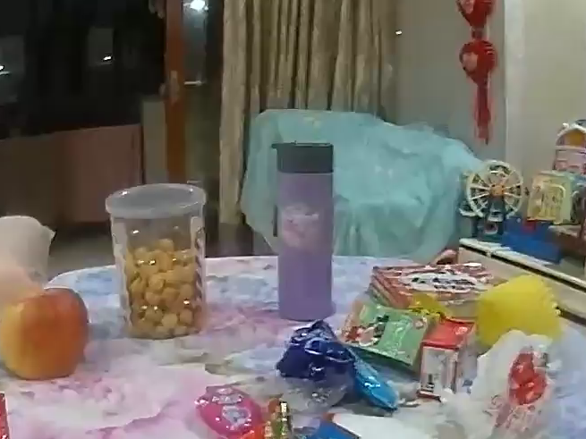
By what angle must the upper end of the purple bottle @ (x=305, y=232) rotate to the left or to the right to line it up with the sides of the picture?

turn it right by 2°

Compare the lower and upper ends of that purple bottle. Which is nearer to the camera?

upper

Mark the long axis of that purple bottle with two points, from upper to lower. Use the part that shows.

(x=301, y=143) and (x=308, y=321)

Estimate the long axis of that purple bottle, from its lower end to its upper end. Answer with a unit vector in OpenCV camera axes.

(-0.04, -0.99, -0.14)

